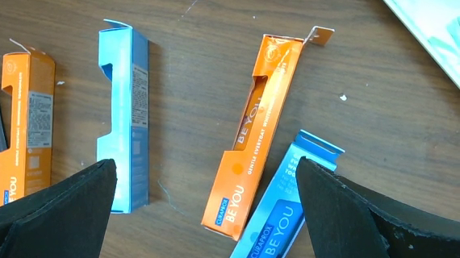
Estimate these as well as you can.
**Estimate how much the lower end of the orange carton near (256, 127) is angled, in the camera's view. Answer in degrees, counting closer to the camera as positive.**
2

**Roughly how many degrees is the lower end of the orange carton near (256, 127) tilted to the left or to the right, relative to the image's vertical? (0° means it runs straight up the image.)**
To the left by 18°.

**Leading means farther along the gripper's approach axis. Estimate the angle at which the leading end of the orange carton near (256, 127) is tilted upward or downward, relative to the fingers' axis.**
Upward by 41°.

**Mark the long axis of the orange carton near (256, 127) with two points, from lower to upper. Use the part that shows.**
(221, 234) and (293, 17)

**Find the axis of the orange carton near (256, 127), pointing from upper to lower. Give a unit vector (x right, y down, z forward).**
x=-0.31, y=0.95, z=0.00

